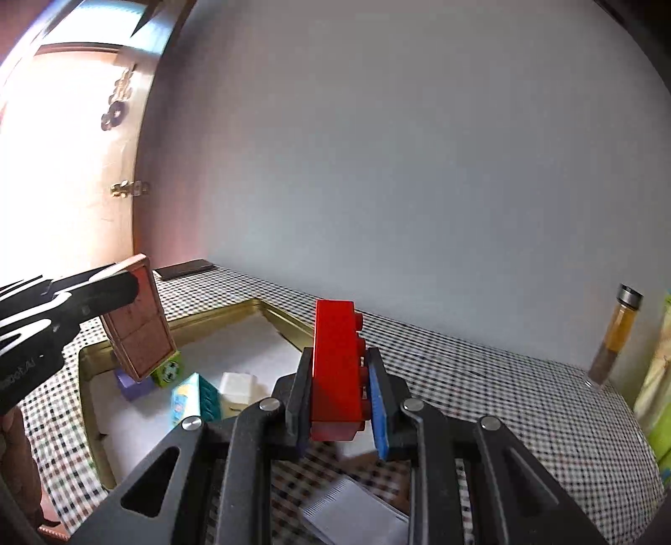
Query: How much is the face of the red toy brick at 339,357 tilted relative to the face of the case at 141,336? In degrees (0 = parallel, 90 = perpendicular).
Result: 86 deg.
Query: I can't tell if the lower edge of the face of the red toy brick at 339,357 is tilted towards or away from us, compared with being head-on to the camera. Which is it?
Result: Towards.
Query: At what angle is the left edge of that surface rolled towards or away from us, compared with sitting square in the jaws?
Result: Towards by 2 deg.
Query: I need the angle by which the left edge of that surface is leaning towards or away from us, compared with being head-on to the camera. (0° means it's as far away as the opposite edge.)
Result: Towards by 3 deg.
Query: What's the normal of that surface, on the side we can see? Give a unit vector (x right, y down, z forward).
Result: x=0.03, y=-0.76, z=-0.65
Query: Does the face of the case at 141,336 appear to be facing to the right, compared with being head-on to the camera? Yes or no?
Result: Yes.
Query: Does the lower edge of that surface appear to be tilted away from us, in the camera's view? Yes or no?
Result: Yes.
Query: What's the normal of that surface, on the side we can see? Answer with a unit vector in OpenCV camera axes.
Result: x=0.90, y=0.26, z=-0.36
